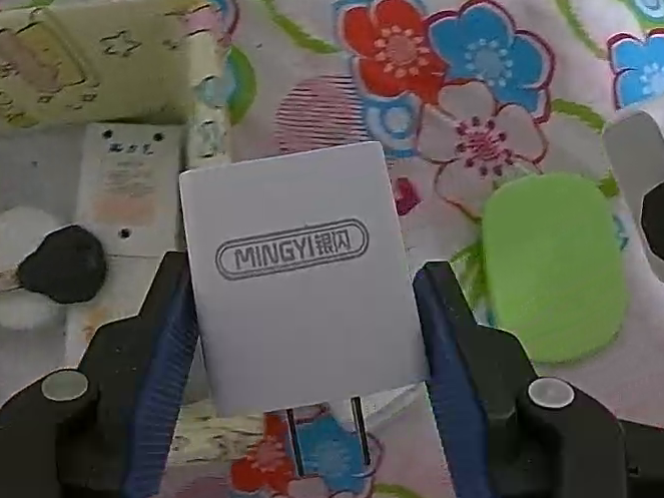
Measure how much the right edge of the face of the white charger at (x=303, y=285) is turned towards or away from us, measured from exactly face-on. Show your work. Normal (right, down, forward): (0.09, -0.01, -1.00)
Result: Away by 2 degrees.
